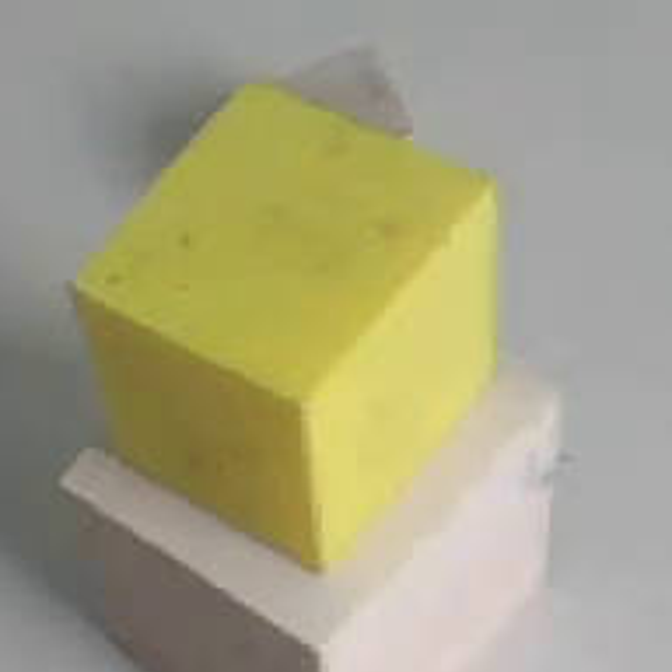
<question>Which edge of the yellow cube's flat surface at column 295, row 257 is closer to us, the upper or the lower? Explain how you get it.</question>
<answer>Normal (right, down, forward): x=-0.09, y=-0.61, z=-0.78
Result: lower</answer>
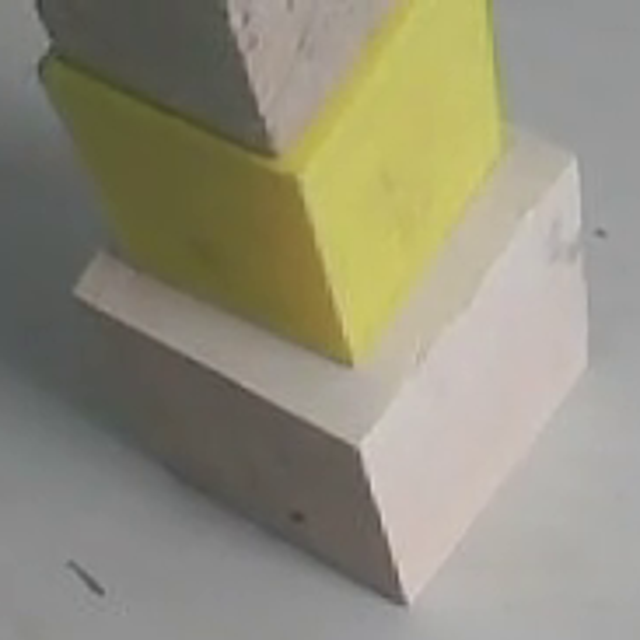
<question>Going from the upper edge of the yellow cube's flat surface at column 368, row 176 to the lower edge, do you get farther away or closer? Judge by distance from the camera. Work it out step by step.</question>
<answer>Normal (right, down, forward): x=0.81, y=0.37, z=-0.45
Result: farther away</answer>
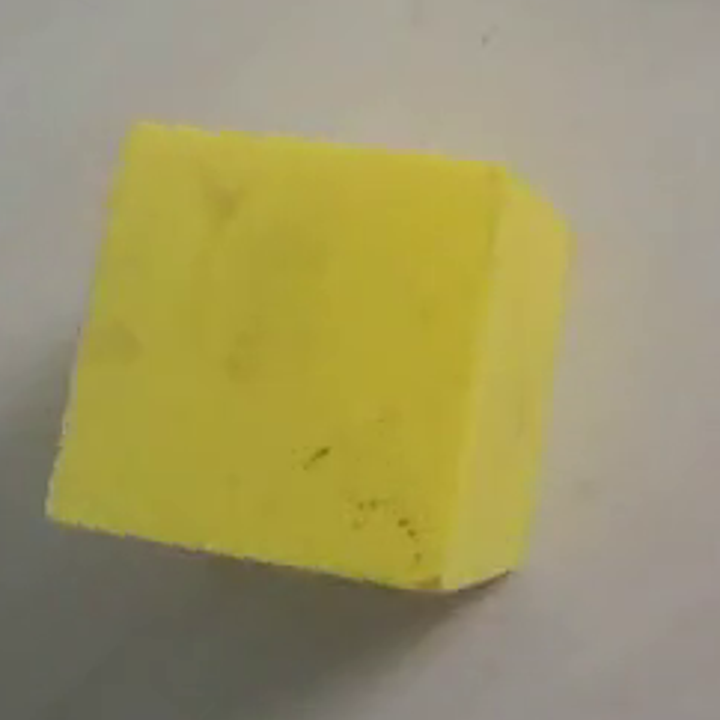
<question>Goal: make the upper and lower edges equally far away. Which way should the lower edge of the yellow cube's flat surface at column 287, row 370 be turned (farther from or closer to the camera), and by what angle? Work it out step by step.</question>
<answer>Normal (right, down, forward): x=-0.29, y=-0.12, z=-0.95
Result: turn it farther from the camera by 7 deg</answer>
